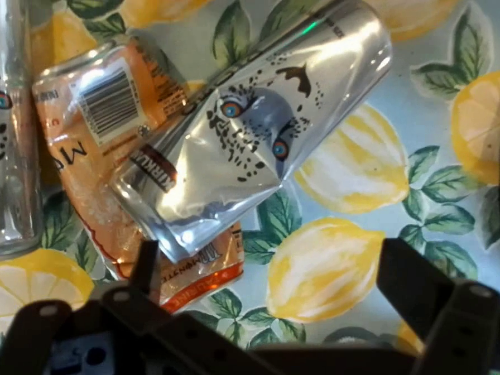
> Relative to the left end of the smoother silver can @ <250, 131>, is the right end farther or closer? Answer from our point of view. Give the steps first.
Ends: right <377, 16>; left <141, 229>
Axis, left to right (right, down, forward): [0.72, -0.67, 0.18]
Result: farther
